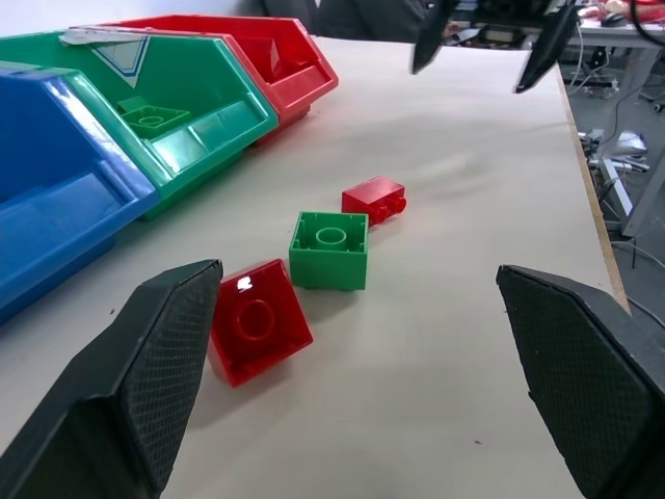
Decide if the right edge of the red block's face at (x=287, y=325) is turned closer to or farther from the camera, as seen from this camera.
Farther
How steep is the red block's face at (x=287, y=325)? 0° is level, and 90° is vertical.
59 degrees
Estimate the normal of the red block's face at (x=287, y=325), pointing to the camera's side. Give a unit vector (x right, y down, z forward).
(0.40, 0.02, -0.92)
